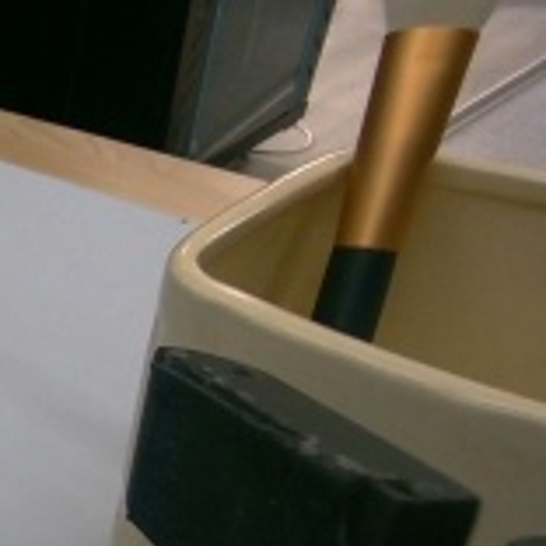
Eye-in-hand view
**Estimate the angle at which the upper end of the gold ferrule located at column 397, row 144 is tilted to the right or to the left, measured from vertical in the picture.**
20 degrees right.

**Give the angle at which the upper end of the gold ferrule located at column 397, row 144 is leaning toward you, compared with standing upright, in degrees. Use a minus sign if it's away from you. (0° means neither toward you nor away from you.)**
-34

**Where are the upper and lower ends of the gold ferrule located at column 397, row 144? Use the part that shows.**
column 440, row 29 and column 359, row 246

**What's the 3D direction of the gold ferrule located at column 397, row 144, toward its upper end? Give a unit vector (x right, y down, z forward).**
[0.24, -0.97, 0.06]

